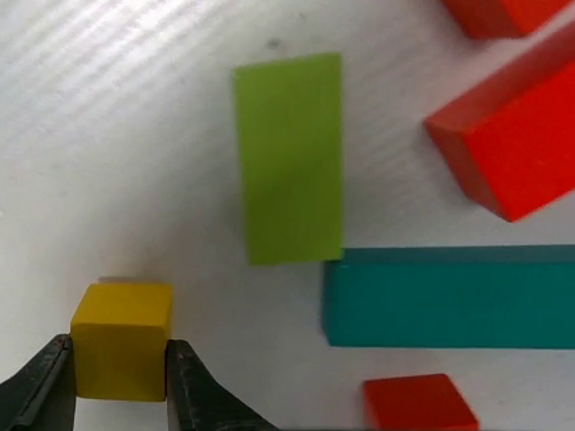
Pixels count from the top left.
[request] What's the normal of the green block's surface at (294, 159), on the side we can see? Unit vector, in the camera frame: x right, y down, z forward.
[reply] x=0.10, y=0.31, z=-0.95
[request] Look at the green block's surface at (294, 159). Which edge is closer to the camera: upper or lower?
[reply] upper
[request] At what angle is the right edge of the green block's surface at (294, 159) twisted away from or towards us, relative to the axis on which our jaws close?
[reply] 8° towards
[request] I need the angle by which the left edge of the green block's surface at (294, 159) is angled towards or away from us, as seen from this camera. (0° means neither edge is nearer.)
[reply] 7° towards
